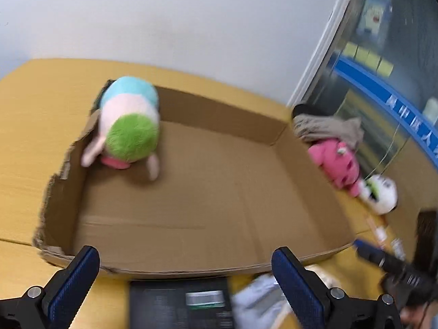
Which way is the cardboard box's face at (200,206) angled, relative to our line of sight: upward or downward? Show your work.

Normal (right, down, forward): x=0.40, y=-0.71, z=-0.57
Result: up

